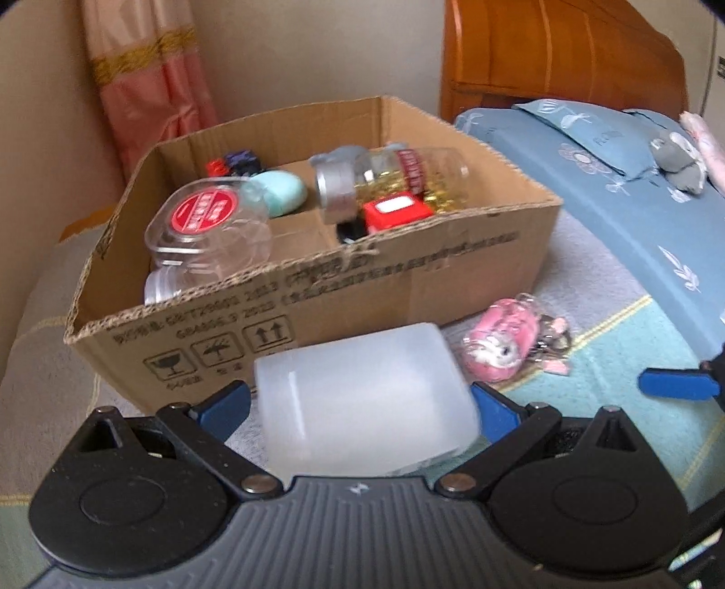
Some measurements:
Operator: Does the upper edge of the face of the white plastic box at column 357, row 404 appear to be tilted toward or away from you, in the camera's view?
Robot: away from me
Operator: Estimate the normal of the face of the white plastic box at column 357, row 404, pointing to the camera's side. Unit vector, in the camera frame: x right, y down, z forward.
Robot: (0.03, -0.67, -0.74)
